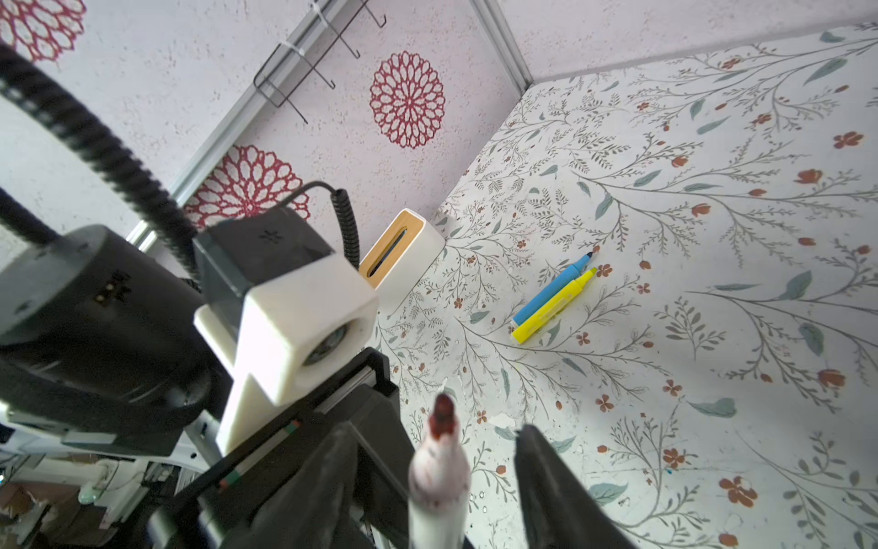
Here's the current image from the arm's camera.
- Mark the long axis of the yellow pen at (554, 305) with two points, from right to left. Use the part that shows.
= (596, 268) and (515, 340)
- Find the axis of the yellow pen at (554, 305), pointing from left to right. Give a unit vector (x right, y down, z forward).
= [0.73, -0.67, -0.17]
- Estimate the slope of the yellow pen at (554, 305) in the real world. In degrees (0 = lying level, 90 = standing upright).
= 1 deg.
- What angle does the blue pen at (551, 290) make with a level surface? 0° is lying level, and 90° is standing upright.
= 3 deg.
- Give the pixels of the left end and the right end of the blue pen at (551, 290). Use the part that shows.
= (512, 323) and (593, 254)
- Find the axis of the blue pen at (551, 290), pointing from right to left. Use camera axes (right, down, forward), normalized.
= [-0.75, 0.65, 0.15]
